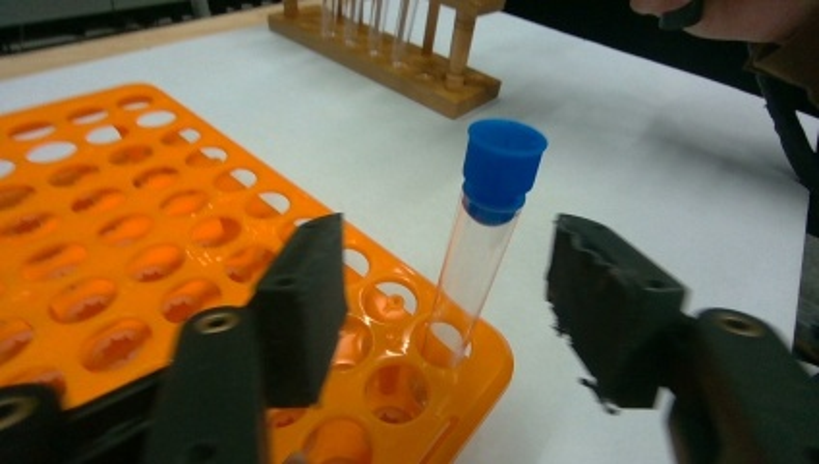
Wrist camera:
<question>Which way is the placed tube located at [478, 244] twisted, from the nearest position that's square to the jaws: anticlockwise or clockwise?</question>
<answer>Clockwise.</answer>
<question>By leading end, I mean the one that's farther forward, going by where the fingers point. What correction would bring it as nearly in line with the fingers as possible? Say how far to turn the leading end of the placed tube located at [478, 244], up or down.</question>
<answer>Turn it 67° up.</answer>
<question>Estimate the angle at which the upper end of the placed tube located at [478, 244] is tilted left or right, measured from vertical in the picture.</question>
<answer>18° right.</answer>
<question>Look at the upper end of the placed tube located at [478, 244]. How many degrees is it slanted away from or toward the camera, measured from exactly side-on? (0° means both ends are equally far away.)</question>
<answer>44° toward.</answer>
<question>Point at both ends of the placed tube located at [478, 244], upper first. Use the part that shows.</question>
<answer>[517, 122] and [438, 365]</answer>
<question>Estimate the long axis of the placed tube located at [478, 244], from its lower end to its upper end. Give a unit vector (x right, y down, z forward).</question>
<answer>(0.13, -0.75, -0.64)</answer>
